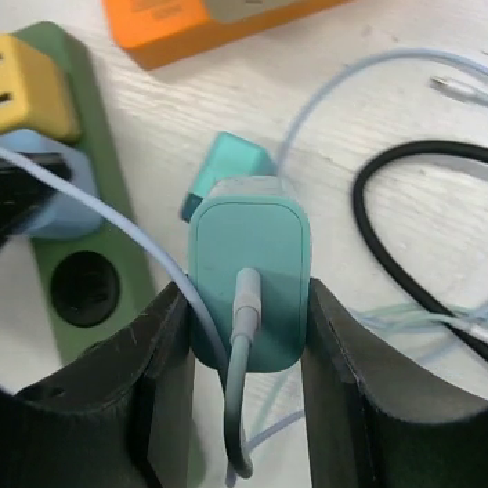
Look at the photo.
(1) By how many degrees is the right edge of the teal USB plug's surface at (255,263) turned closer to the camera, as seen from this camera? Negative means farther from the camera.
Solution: 0
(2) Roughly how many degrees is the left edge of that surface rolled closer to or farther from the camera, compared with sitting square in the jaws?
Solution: 0°
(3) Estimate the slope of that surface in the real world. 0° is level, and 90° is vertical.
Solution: 19°
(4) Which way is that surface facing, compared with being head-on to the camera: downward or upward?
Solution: Downward
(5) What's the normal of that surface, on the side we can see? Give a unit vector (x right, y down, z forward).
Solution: x=-0.02, y=0.26, z=-0.97
